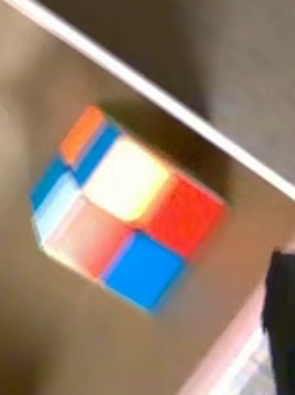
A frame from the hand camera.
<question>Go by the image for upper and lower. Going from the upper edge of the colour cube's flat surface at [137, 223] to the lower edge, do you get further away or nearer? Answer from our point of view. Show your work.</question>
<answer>Normal (right, down, forward): x=0.23, y=0.33, z=-0.92
Result: Further away</answer>
